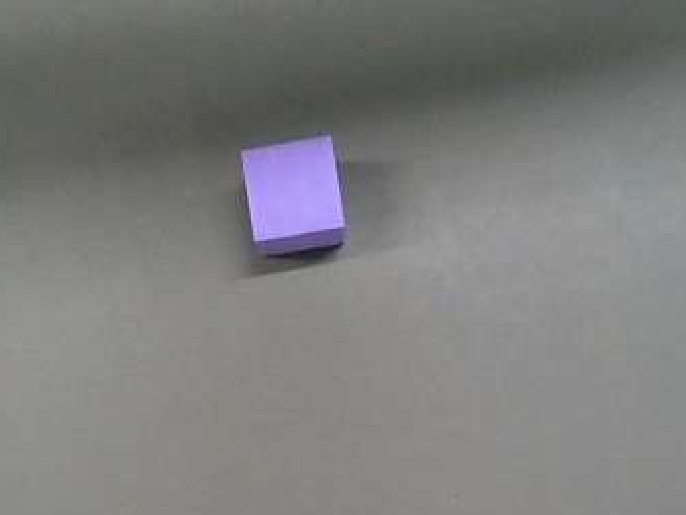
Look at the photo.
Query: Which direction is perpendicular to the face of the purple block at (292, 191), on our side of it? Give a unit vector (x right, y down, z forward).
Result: (0.00, -0.16, -0.99)
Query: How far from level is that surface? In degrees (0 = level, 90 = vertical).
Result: 1°
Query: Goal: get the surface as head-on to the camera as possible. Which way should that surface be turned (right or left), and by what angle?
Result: turn it 4° right
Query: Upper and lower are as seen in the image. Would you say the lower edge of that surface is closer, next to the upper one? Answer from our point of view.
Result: yes
